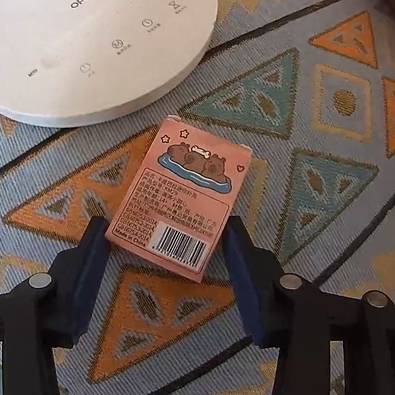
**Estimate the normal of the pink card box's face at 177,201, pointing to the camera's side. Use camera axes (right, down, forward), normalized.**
[0.12, -0.14, -0.98]

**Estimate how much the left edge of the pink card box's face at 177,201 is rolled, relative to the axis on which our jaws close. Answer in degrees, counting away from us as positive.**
0

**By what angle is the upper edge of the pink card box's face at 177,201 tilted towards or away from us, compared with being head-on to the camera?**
away from us by 7 degrees

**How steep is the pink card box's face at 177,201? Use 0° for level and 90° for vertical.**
2 degrees

